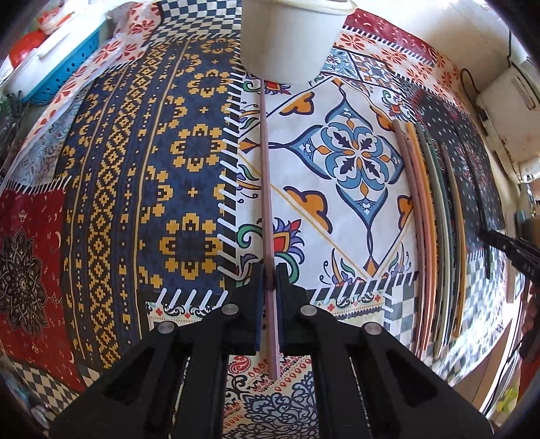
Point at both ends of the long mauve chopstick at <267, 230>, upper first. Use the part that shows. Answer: <262, 79> and <274, 380>
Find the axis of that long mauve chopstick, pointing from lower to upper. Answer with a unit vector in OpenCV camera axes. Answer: [-0.04, -0.97, 0.23]
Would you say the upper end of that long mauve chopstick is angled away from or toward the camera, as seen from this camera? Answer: away
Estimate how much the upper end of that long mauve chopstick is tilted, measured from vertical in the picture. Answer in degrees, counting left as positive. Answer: 2
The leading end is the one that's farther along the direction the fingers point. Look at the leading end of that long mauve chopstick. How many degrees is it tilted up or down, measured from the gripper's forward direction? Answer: 61 degrees up
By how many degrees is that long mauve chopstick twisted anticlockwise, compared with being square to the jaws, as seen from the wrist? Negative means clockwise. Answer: 3
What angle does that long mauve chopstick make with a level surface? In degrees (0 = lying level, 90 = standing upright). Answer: 2 degrees
